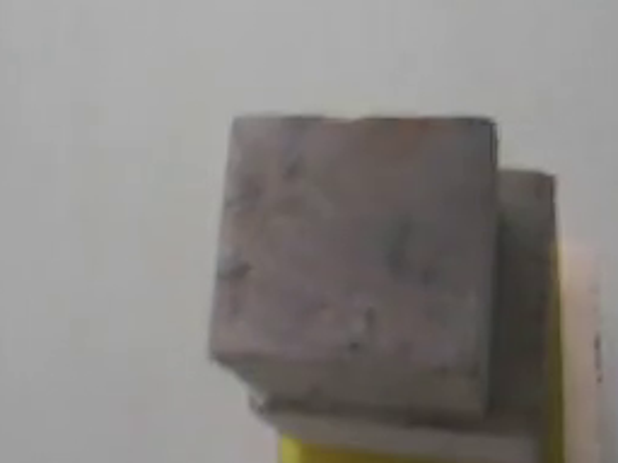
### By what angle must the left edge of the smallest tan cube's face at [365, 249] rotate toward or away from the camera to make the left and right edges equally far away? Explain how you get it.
Normal (right, down, forward): x=-0.15, y=-0.24, z=-0.96
Result: turn it 6 deg toward the camera

